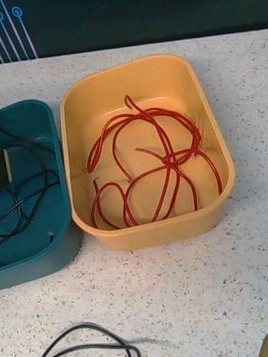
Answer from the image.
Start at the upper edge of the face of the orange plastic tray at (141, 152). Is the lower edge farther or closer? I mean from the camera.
closer
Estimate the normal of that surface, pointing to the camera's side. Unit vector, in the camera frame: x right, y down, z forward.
[-0.19, -0.59, -0.78]
